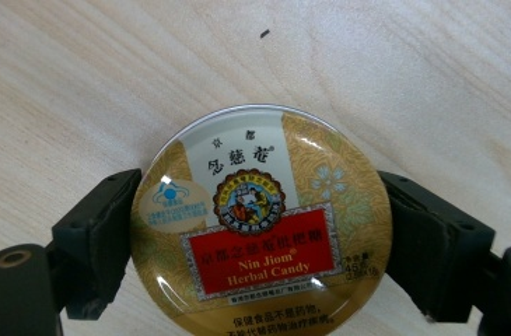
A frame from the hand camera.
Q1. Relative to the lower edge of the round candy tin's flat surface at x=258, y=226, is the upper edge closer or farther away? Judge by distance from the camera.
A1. closer

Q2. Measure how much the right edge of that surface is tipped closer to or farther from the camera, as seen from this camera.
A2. 5 degrees farther

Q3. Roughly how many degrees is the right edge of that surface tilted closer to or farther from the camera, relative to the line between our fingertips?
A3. 1 degree closer

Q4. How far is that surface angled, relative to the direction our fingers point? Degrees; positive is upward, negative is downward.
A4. 6

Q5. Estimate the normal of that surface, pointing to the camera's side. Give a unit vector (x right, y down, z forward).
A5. x=0.08, y=0.21, z=-0.97

